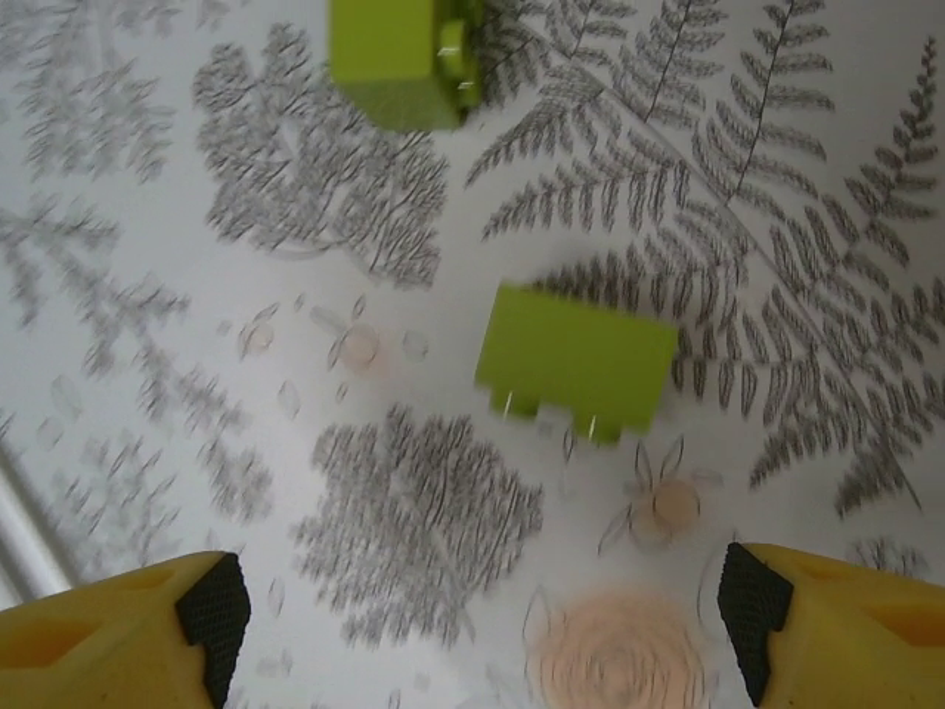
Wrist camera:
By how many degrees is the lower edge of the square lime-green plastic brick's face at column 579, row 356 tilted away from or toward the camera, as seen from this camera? Away by 6 degrees.
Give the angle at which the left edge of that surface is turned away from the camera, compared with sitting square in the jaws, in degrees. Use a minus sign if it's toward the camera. 9
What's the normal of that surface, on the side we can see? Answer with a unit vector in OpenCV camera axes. x=-0.16, y=0.10, z=-0.98
